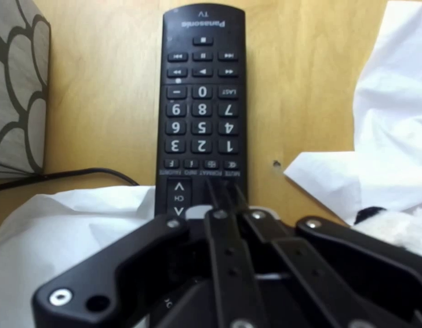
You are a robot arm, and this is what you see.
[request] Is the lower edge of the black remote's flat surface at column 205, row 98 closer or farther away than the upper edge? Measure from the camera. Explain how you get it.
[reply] Normal (right, down, forward): x=0.07, y=-0.21, z=-0.98
Result: closer
